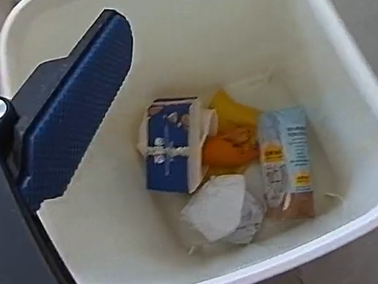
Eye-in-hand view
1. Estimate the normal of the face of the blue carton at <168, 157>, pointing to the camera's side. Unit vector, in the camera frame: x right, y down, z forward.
[-0.41, 0.00, -0.91]
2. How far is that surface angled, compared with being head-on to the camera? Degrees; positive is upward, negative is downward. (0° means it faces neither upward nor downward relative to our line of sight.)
-2
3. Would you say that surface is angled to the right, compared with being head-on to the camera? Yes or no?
No
